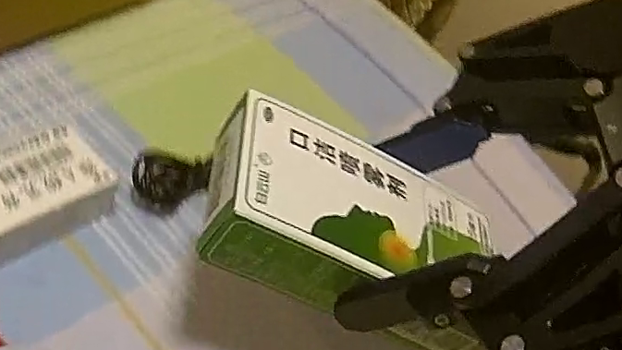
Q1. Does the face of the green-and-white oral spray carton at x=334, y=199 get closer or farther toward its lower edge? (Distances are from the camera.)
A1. Closer.

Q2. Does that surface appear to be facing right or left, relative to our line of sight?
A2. Right.

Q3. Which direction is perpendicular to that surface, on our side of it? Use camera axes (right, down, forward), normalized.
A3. x=0.51, y=-0.54, z=-0.67

